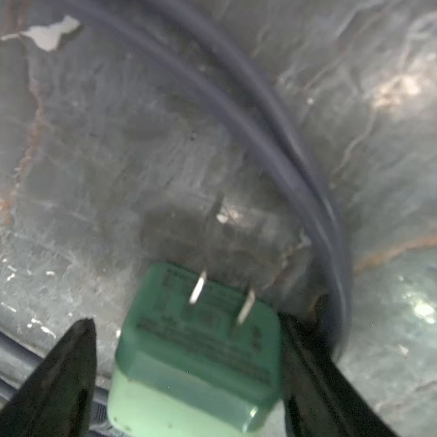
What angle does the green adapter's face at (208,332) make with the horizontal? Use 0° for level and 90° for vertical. 85°
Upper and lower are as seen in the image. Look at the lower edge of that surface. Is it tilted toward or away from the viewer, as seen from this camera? Toward the viewer
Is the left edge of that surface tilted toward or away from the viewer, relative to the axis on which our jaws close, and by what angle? 11° toward the viewer
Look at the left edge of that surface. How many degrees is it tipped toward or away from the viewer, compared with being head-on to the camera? 16° toward the viewer
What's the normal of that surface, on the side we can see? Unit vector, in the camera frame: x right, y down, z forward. x=0.26, y=-0.65, z=-0.71
